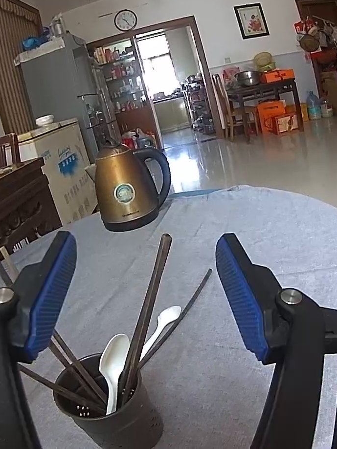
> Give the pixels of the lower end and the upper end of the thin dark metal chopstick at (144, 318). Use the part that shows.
(119, 401) and (167, 233)
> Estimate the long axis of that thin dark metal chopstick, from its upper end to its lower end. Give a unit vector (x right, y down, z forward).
[-0.24, 0.97, -0.01]
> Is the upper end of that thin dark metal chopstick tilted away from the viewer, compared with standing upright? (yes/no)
yes
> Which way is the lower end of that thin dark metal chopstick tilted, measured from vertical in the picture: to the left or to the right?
left
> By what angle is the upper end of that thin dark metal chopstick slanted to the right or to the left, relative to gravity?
33° right
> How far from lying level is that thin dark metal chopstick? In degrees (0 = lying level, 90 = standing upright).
53°
